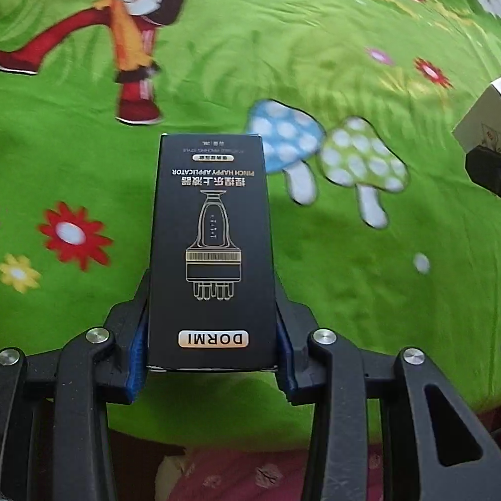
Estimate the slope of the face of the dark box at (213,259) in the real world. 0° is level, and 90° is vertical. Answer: 4 degrees
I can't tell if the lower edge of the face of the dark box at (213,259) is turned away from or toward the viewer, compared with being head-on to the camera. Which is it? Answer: toward the viewer
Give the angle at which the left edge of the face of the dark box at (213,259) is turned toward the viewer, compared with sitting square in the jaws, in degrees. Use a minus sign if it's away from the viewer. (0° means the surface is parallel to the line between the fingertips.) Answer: 1
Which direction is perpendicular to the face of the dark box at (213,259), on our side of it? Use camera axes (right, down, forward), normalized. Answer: [0.16, -0.29, -0.95]
